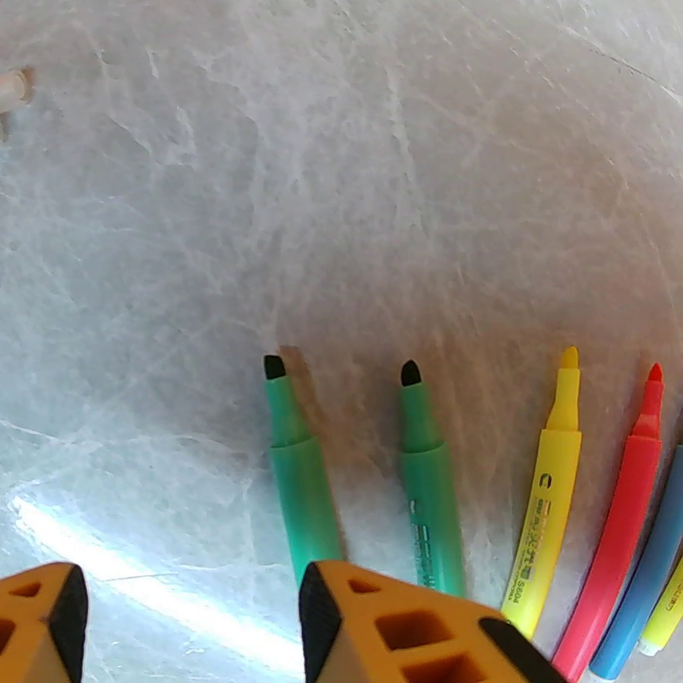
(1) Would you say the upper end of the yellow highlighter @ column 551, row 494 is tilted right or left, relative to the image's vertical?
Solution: right
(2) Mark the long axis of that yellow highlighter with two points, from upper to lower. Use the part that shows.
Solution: column 570, row 347 and column 511, row 636
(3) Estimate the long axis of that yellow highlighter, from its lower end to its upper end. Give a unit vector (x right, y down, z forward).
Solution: [0.11, -0.99, 0.11]
